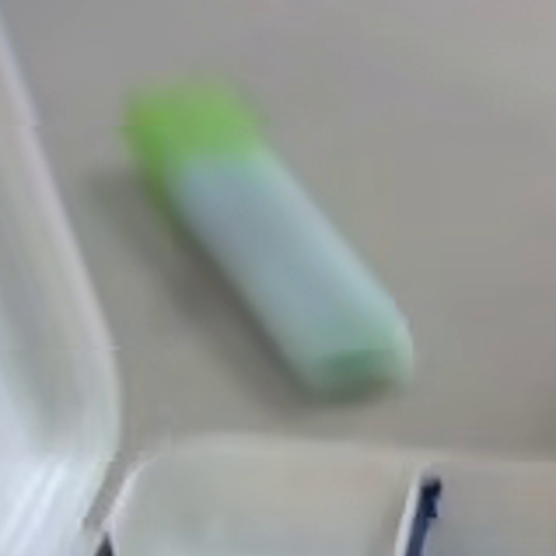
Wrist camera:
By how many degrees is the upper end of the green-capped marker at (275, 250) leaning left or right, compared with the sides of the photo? left by 37 deg
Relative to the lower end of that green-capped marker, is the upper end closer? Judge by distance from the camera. no
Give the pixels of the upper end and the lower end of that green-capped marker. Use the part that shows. (150, 87) and (384, 394)
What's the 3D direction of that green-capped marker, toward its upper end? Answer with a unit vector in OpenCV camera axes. x=-0.35, y=-0.54, z=0.77
